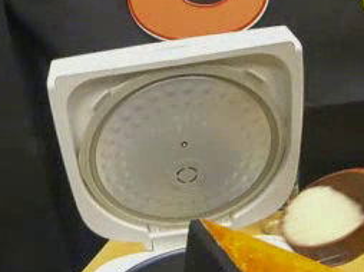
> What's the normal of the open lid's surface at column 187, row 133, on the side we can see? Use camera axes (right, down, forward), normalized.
x=0.09, y=0.60, z=-0.80
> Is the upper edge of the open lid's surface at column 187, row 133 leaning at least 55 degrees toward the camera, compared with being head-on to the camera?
No
